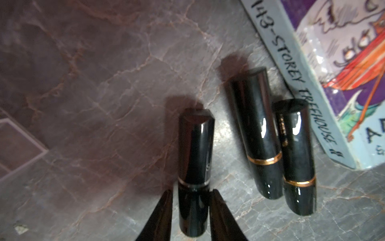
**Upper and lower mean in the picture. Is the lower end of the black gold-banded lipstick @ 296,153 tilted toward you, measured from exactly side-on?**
no

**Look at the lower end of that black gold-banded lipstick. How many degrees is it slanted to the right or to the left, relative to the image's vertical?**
8° right

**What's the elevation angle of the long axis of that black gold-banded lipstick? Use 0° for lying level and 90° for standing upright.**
1°

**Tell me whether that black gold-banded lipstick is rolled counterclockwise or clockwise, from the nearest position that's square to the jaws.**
CCW

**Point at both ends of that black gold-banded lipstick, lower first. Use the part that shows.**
305,216 and 289,99

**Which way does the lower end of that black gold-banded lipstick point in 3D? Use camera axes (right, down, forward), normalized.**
x=0.36, y=0.88, z=0.31

